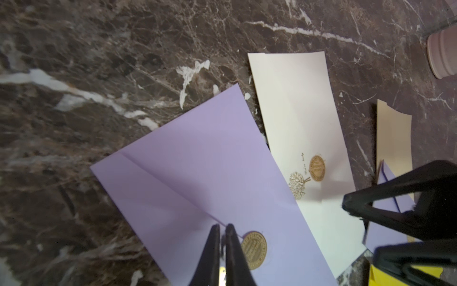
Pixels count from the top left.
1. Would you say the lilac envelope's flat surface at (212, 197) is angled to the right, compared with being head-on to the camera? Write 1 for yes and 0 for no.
1
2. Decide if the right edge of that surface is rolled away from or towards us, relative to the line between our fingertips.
away
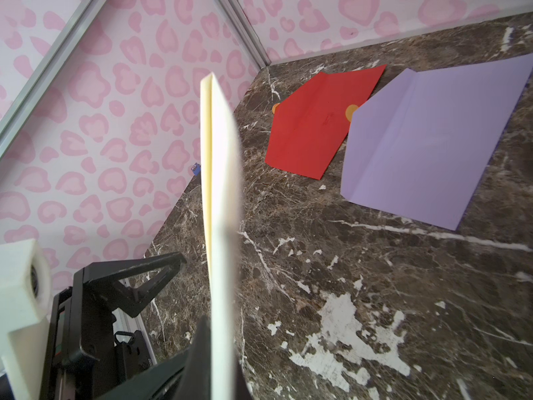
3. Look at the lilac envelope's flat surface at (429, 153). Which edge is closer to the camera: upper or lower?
lower
